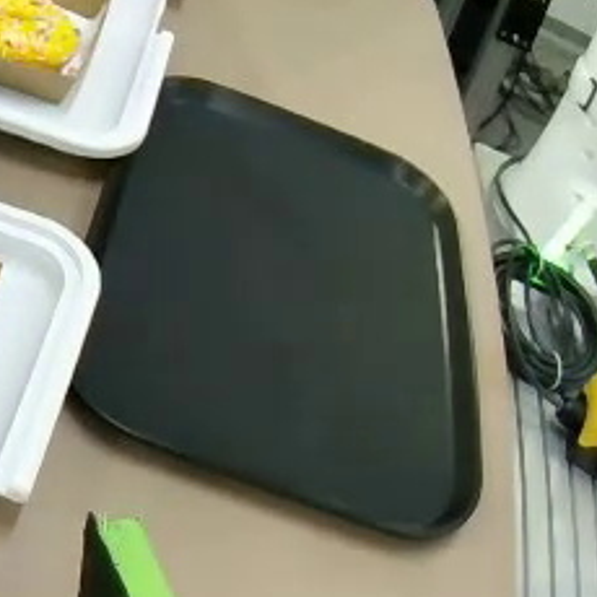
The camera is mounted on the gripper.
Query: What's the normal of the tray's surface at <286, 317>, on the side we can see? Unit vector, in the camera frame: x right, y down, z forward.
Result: x=0.40, y=-0.67, z=-0.62
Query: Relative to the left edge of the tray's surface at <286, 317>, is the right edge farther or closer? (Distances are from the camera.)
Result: farther
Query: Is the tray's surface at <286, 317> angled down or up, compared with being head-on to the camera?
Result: up
